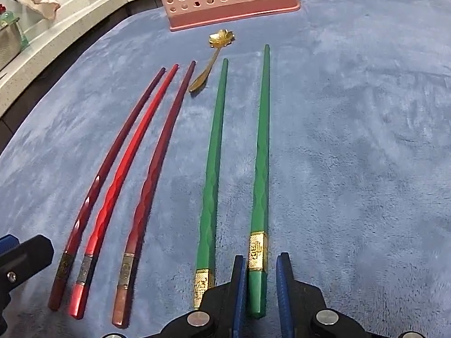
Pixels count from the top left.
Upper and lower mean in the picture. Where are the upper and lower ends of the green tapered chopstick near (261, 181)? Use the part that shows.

(267, 45) and (255, 317)

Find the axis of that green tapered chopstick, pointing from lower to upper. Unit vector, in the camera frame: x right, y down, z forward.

[0.11, -0.76, 0.64]

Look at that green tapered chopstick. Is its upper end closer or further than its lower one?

Further.

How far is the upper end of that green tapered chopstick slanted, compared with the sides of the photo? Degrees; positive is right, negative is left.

2

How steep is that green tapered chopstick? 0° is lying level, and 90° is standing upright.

1 degree.

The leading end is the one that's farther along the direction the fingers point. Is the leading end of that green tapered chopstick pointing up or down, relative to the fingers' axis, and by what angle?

Up by 40 degrees.

